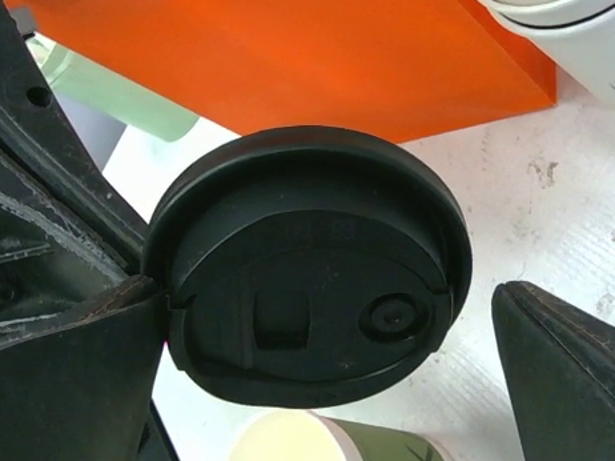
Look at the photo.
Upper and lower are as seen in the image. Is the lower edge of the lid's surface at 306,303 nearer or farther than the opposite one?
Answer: farther
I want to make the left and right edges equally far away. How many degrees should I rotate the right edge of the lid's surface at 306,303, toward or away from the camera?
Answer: turn it toward the camera by 2 deg
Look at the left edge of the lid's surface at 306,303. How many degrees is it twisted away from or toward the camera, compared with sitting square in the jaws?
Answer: toward by 4 deg
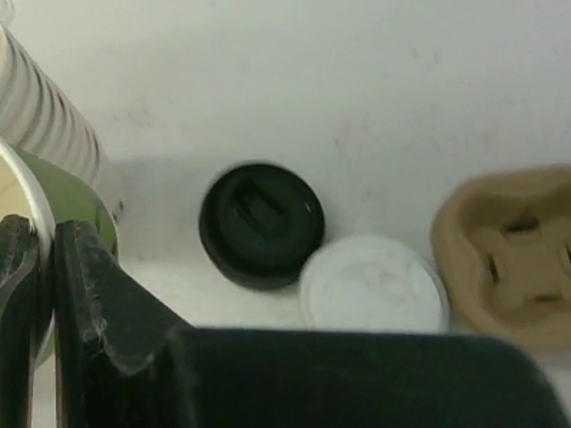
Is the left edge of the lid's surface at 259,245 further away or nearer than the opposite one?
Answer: nearer
